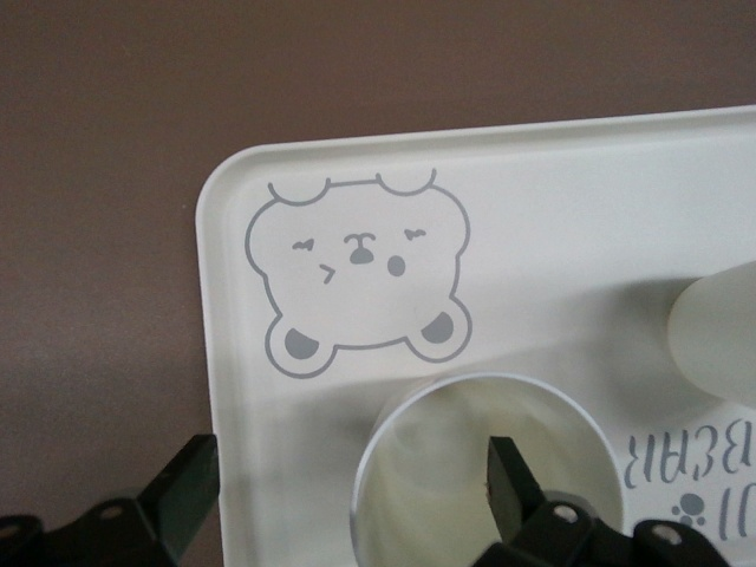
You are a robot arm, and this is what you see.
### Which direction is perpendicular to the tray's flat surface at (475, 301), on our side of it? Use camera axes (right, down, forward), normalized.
(0.05, -0.10, -0.99)

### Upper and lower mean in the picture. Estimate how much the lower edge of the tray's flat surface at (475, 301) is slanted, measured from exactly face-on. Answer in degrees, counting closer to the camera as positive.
4

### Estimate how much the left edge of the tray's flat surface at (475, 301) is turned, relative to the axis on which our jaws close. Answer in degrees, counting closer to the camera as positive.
4

